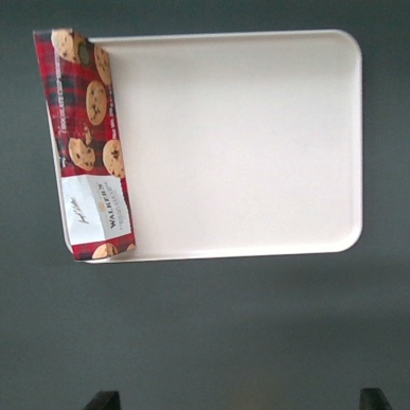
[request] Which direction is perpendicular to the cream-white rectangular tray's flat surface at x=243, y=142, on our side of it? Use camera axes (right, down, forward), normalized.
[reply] [-0.14, 0.07, -0.99]
